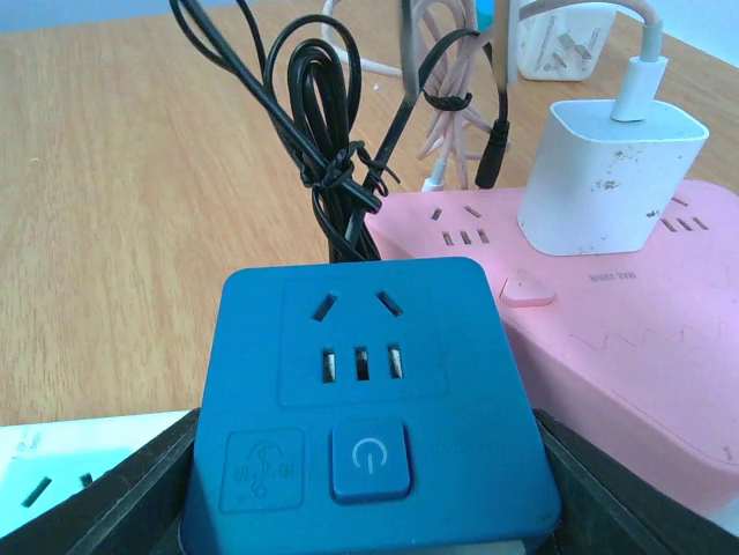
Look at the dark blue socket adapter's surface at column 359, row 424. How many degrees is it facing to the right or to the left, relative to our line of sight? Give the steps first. Normal (right, down, forward): [0.02, -0.66, -0.76]
Result: 0°
